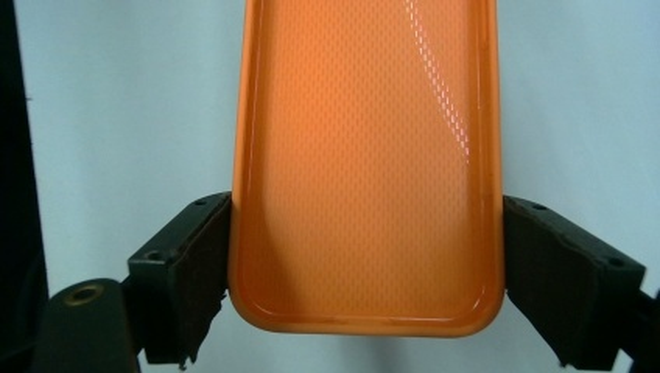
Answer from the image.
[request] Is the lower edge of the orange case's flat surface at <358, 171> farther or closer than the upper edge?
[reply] Closer.
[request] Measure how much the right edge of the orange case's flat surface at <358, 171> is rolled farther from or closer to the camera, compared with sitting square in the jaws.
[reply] 2 deg closer.
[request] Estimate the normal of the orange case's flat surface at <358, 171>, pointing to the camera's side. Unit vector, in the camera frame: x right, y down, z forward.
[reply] x=-0.02, y=-0.16, z=-0.99
